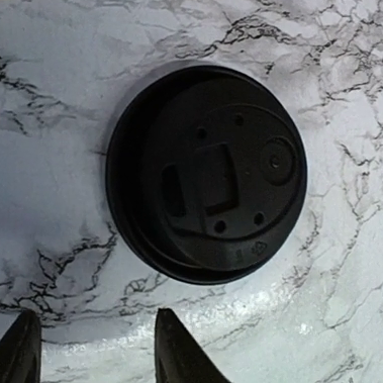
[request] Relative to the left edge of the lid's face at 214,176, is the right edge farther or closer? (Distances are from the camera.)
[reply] Farther
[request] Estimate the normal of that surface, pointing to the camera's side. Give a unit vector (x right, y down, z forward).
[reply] [0.41, 0.02, -0.91]
